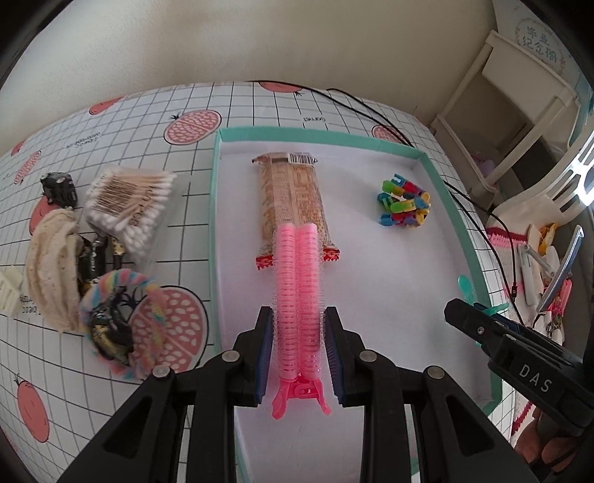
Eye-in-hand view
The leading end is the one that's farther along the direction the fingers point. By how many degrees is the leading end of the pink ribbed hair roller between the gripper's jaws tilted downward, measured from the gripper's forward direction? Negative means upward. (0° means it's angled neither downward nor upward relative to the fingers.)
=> -62
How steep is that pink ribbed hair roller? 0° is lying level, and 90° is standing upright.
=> 11°
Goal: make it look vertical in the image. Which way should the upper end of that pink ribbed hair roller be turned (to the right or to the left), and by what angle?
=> Turn it 1° right
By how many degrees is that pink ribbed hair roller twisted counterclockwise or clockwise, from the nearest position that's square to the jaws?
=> 2° CCW
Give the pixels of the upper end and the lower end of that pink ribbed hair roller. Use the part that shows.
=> [295, 223] and [299, 419]
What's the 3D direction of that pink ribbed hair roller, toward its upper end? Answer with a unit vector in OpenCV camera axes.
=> [-0.02, -0.96, 0.27]
